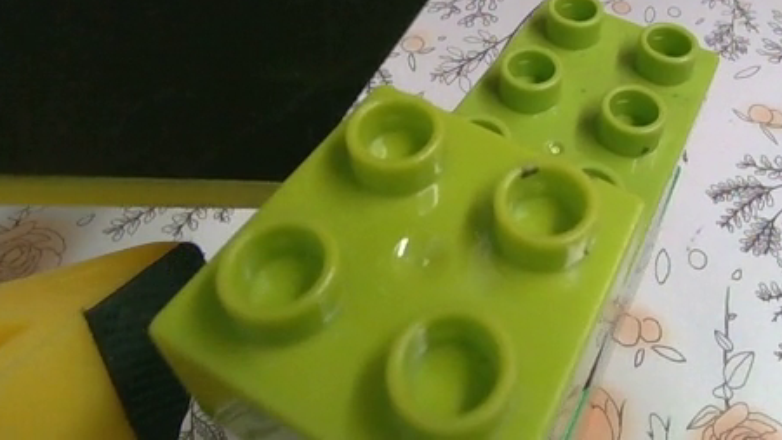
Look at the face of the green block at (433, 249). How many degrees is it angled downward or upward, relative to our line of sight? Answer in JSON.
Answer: {"direction": "up", "degrees": 22}
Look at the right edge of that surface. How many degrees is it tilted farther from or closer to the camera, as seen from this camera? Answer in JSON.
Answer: {"direction": "closer", "degrees": 2}
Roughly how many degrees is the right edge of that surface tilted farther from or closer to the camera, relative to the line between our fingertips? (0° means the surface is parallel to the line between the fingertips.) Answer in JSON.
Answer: {"direction": "farther", "degrees": 6}
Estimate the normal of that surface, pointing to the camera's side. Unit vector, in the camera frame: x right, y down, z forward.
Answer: x=-0.09, y=-0.41, z=-0.91
